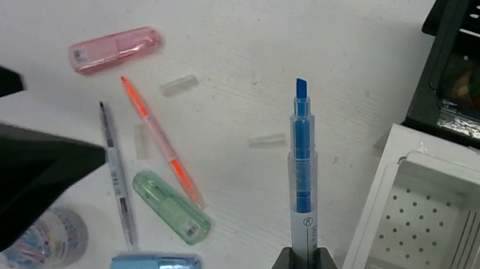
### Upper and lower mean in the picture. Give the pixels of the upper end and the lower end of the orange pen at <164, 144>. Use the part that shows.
<123, 76> and <201, 206>

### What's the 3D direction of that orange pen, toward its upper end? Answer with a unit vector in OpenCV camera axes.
[-0.50, -0.84, 0.23]

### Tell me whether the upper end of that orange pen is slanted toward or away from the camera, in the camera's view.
Away.

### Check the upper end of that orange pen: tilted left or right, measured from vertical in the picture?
Left.

